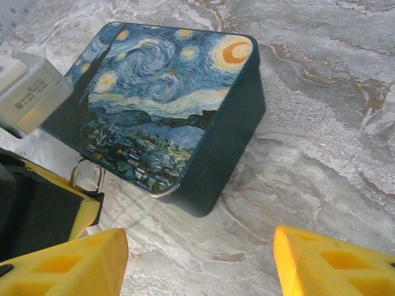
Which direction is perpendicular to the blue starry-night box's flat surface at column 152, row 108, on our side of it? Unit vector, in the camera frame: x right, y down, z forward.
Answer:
x=-0.34, y=-0.42, z=-0.84
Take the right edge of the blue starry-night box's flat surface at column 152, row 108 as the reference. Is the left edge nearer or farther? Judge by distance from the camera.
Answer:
farther
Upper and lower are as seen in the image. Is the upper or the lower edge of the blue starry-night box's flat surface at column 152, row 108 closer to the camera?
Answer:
lower
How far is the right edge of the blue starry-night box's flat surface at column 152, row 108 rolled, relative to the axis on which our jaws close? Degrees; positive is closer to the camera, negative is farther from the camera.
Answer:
19
